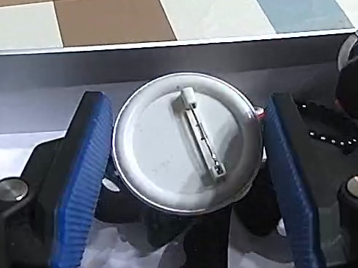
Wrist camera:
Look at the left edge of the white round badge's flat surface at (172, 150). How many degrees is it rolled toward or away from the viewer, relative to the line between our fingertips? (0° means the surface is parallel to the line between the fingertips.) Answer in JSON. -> {"direction": "toward", "degrees": 3}
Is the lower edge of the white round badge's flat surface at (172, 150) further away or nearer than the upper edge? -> Nearer
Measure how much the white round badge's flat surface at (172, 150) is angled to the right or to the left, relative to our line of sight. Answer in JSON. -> {"direction": "right", "degrees": 2}
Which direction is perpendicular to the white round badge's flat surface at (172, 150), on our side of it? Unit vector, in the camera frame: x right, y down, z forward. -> [0.04, -0.26, -0.96]
